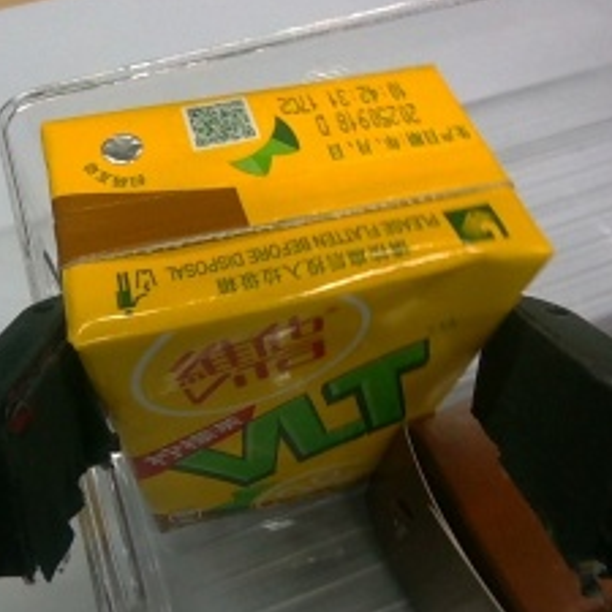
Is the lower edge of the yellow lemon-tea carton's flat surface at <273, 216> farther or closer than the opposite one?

Closer

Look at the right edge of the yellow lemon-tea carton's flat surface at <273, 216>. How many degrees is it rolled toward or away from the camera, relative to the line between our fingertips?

Toward by 1°

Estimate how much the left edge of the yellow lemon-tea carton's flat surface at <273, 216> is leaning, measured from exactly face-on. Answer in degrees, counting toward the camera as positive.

3

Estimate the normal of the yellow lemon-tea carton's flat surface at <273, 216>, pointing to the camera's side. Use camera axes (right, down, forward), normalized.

x=0.09, y=-0.41, z=-0.91

